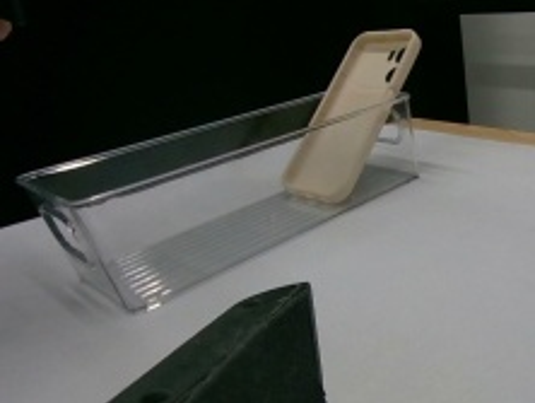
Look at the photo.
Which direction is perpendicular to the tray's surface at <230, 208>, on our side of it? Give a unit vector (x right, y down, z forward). x=0.53, y=0.14, z=-0.84
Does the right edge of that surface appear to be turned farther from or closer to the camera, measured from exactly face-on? Farther
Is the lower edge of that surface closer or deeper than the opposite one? Deeper
